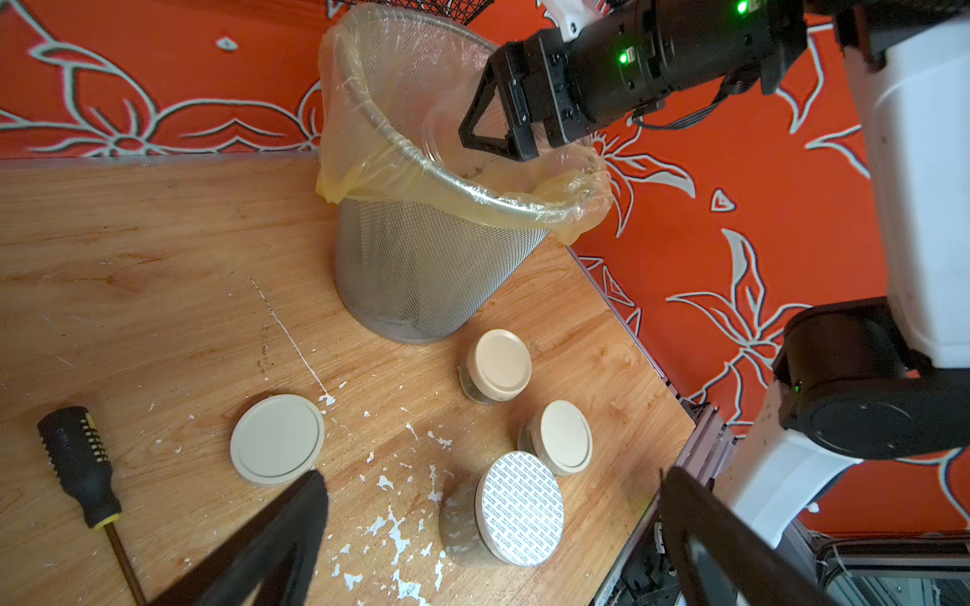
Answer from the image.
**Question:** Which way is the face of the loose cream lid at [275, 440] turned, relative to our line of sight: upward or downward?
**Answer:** upward

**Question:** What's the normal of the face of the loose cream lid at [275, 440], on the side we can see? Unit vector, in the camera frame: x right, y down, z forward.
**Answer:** x=0.44, y=-0.47, z=-0.76

